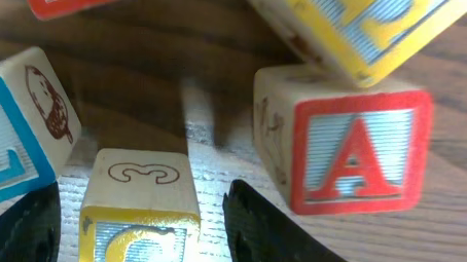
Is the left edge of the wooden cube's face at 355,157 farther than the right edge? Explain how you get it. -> Normal (right, down, forward): (0.21, 0.39, -0.89)
Result: No.
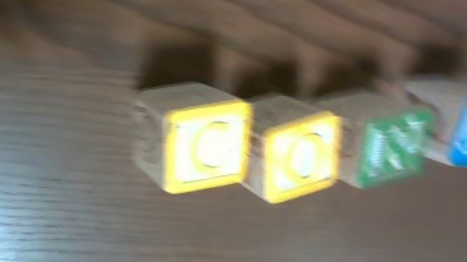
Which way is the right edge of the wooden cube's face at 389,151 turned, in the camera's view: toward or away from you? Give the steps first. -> Normal (right, down, forward): (0.55, 0.30, -0.78)
Result: Away from me.
